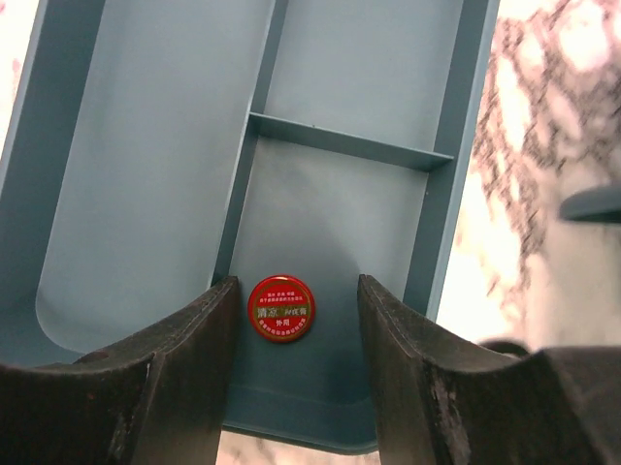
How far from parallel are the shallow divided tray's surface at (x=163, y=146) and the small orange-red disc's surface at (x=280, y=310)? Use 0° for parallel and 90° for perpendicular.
2°

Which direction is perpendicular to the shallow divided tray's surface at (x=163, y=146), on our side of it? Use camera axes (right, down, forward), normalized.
[0.01, -0.04, -1.00]

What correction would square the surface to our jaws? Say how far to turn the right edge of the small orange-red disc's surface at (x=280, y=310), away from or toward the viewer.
Turn it toward the viewer by 2°

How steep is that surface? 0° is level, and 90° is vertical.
2°

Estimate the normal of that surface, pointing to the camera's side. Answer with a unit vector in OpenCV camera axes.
[0.03, -0.07, -1.00]

